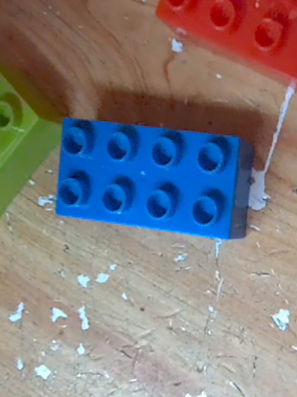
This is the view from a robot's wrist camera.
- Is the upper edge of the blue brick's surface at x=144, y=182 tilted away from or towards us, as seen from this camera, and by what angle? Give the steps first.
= Normal (right, down, forward): [-0.45, -0.08, -0.89]
Result: Away from us by 7 deg.
